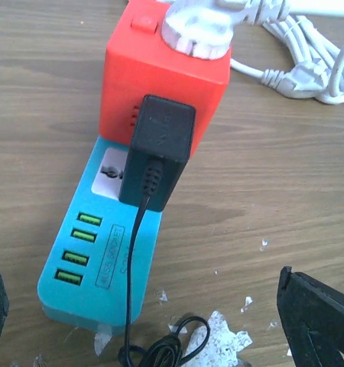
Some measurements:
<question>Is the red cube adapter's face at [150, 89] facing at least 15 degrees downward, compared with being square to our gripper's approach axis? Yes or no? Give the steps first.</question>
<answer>Normal (right, down, forward): (-0.15, 0.75, -0.64)
Fingers: (-0.09, -0.42, 0.90)
Result: yes</answer>
